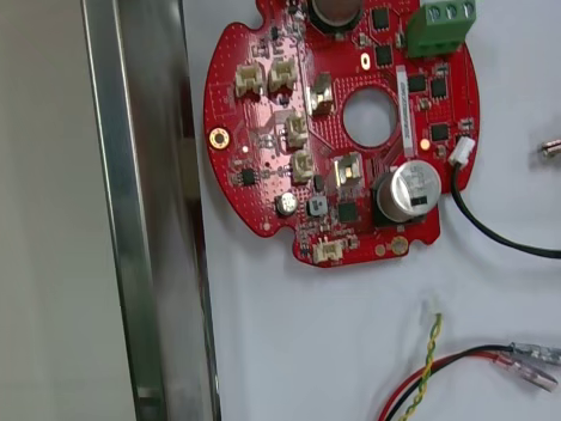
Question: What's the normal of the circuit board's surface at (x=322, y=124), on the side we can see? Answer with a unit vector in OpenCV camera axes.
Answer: (0.12, -0.17, -0.98)

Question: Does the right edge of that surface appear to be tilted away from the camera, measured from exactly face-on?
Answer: yes

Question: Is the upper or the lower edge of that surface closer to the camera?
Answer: the lower edge

